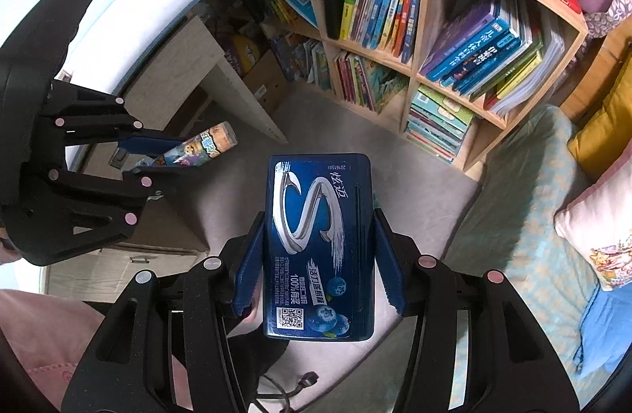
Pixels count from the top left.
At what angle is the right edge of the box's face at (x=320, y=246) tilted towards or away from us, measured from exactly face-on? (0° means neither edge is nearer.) towards by 2 deg
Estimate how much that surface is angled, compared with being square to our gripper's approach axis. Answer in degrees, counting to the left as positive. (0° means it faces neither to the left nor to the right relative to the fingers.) 3
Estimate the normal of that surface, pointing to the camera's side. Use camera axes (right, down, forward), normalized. [-0.05, -0.19, -0.98]
